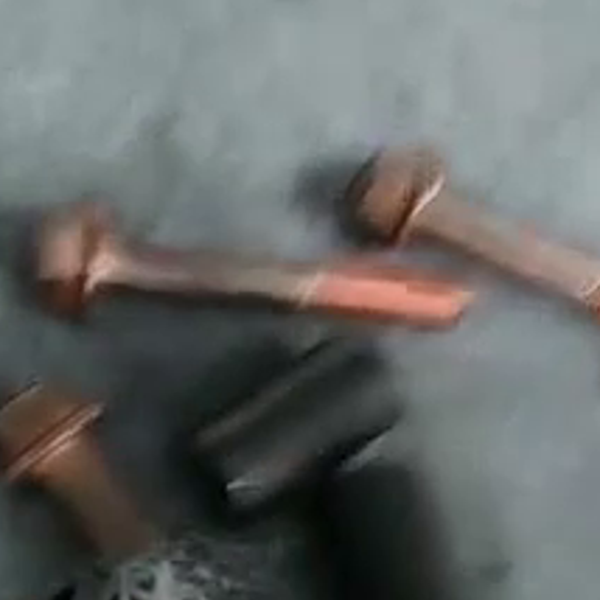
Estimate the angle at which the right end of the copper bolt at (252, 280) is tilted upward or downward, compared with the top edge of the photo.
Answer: Down by 7°
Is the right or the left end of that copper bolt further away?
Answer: Right
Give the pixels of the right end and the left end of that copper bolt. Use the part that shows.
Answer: (471, 305) and (36, 255)
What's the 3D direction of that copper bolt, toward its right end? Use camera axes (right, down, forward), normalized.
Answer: (0.93, 0.11, 0.34)
